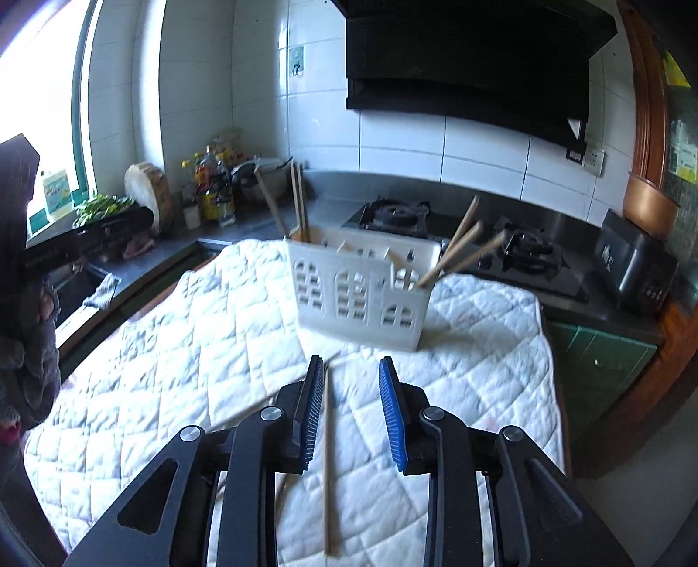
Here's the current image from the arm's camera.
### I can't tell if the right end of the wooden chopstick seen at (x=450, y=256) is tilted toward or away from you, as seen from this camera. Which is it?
Toward.

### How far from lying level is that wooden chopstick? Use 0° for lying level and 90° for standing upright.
56°.

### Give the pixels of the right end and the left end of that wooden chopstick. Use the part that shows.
(x=482, y=223) and (x=416, y=288)

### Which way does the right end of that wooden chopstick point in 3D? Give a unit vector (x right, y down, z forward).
x=0.19, y=-0.40, z=-0.90

